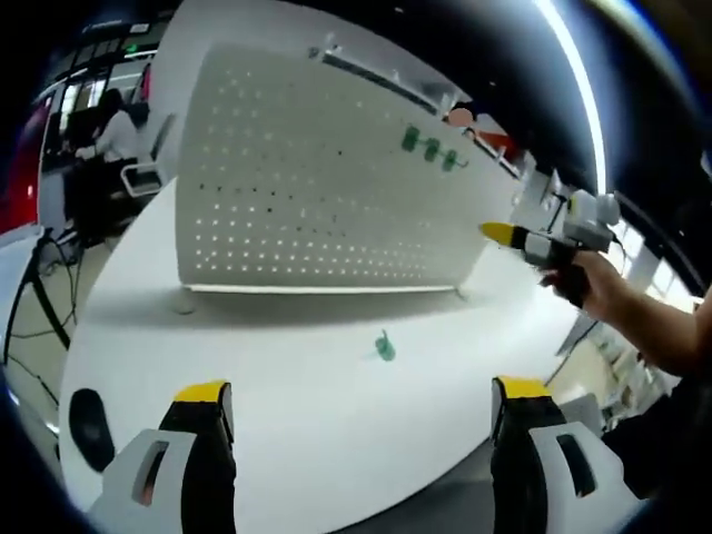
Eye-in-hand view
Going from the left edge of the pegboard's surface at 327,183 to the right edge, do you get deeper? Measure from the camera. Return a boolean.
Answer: True
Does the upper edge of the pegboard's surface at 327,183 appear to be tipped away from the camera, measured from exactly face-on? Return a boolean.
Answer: False
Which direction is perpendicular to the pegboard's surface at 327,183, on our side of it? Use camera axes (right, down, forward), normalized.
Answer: x=0.39, y=0.59, z=-0.71
